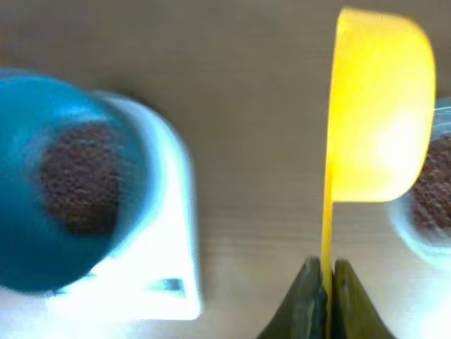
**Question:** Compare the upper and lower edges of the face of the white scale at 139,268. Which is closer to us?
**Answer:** upper

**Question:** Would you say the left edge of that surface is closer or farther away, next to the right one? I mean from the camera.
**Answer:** farther away

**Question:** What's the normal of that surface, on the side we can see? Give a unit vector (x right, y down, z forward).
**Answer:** [-0.34, 0.23, -0.91]

